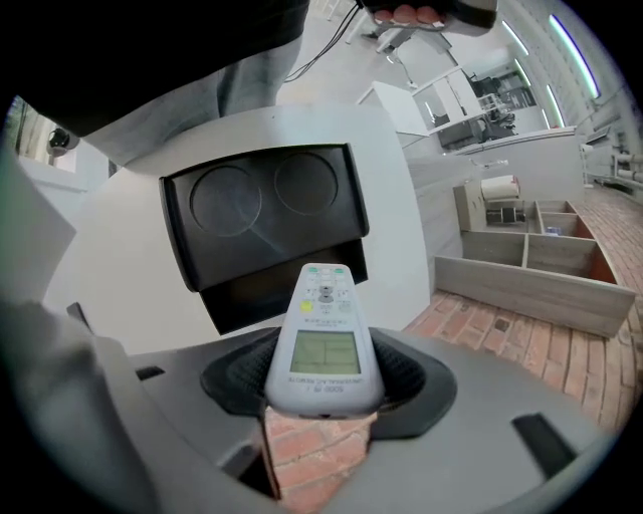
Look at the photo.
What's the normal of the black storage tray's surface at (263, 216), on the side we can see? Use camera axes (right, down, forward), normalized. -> x=0.35, y=0.13, z=-0.93
